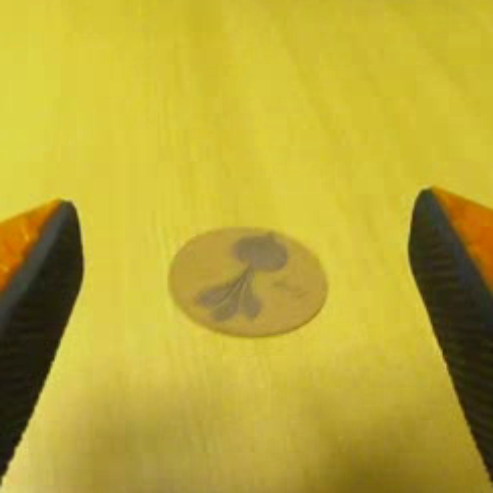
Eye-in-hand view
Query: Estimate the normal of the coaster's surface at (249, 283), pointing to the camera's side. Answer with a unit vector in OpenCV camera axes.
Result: (0.16, -0.60, -0.78)
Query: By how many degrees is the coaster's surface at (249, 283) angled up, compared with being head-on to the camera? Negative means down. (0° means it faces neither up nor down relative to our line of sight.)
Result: 34
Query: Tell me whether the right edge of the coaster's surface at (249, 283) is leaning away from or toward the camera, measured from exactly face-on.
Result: away
